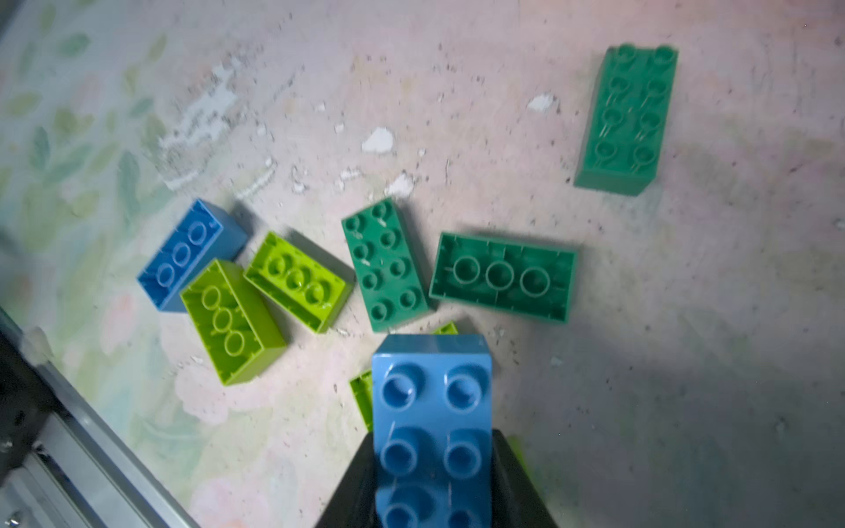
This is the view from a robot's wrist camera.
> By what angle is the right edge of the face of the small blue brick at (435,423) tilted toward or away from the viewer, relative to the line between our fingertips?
Toward by 3°
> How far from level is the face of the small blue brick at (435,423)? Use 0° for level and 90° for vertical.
13°
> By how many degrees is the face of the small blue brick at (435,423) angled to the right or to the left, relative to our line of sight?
Left by 2°
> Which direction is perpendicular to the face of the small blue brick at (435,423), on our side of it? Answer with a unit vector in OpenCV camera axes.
x=-0.07, y=-0.07, z=-1.00
